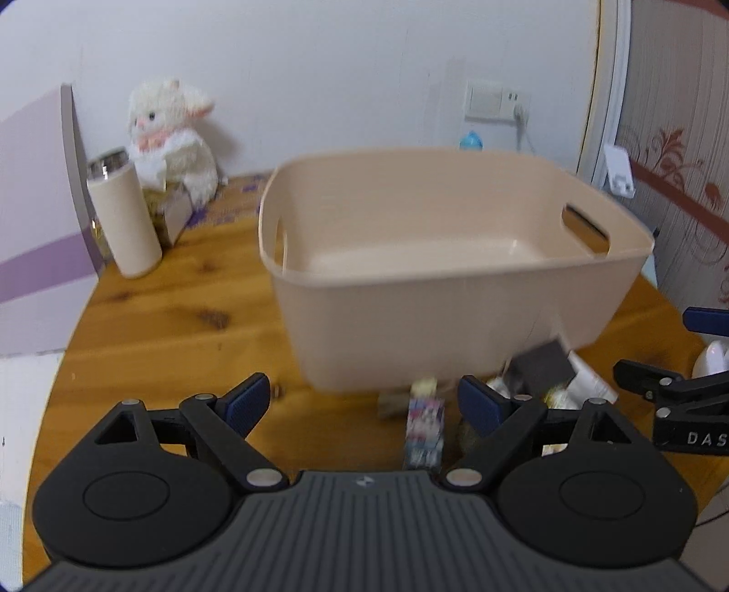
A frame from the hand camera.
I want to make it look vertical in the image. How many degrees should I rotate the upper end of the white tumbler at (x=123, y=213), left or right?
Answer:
Turn it right by 20 degrees
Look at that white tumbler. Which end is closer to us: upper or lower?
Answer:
Upper
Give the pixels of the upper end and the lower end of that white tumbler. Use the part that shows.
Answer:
(x=104, y=153) and (x=147, y=272)
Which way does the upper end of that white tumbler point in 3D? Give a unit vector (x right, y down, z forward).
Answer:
[-0.02, -0.75, -0.66]
